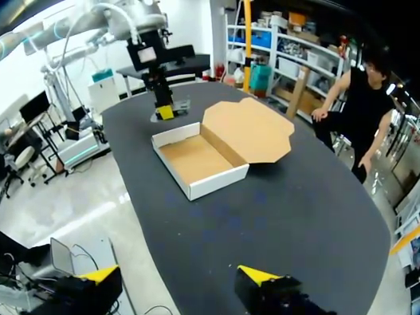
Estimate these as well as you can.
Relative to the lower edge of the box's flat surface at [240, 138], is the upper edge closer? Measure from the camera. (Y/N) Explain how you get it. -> Normal (right, down, forward): x=-0.21, y=-0.60, z=-0.77
Result: N
